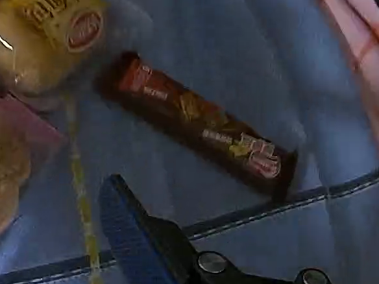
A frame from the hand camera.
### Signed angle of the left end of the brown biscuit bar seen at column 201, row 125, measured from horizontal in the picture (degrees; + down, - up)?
-33

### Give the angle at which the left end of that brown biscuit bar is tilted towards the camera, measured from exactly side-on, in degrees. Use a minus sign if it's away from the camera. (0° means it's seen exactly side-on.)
7

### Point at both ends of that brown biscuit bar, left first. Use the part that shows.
column 106, row 66 and column 292, row 185

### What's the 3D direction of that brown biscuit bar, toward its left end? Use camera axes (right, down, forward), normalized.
x=-0.84, y=-0.52, z=-0.12

